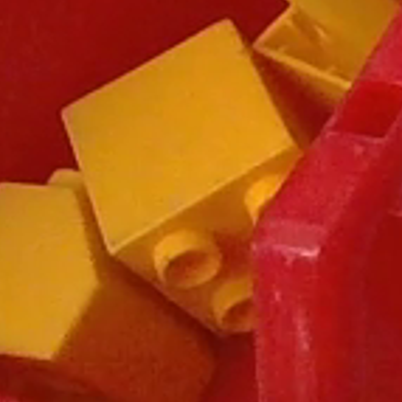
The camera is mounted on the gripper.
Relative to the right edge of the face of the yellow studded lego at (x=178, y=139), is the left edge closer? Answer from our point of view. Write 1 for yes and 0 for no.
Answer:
0
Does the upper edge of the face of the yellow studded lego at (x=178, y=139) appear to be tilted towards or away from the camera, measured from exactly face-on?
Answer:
away
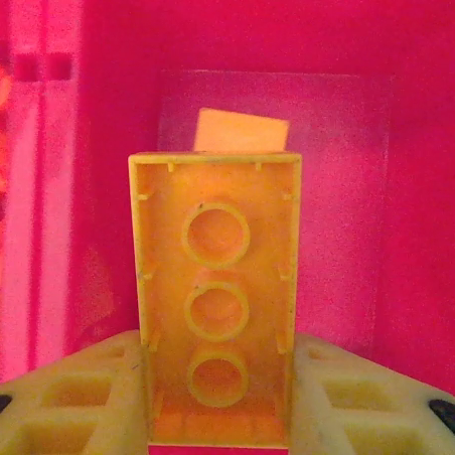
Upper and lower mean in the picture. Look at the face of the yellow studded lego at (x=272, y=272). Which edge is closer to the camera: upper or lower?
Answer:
upper
